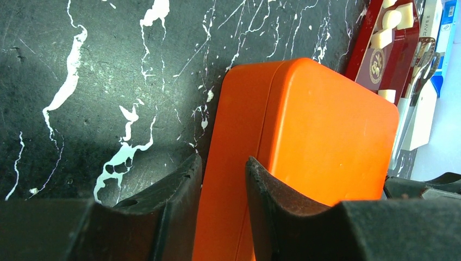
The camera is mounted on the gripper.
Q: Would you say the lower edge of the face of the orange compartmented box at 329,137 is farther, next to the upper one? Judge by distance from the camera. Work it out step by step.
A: Normal (right, down, forward): x=0.60, y=0.12, z=-0.79
Result: yep
